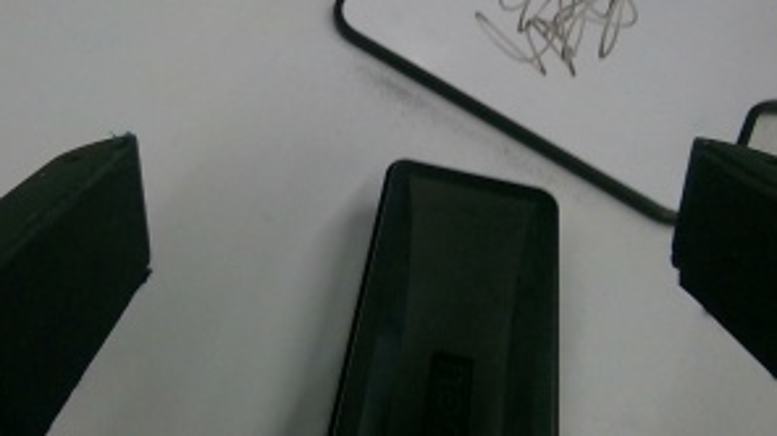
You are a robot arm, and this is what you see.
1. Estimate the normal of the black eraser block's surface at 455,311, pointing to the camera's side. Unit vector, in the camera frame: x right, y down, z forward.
(0.13, -0.45, -0.88)
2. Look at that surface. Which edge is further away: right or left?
right
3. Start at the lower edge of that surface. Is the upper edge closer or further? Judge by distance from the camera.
further
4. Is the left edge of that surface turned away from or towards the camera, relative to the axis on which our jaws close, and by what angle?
5° towards
